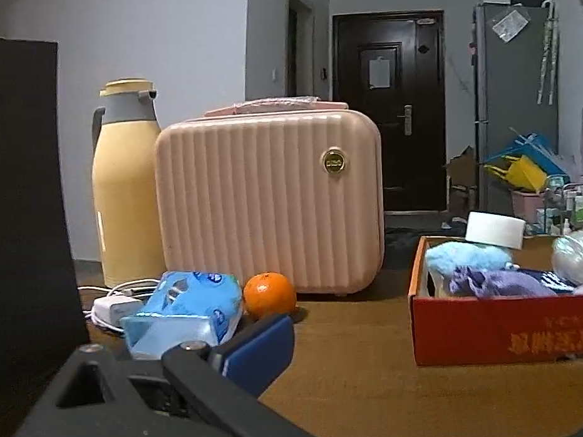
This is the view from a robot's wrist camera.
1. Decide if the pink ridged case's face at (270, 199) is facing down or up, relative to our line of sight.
down
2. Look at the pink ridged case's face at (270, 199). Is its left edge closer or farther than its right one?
farther
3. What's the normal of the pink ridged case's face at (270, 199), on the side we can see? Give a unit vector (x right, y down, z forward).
x=-0.26, y=0.20, z=-0.94
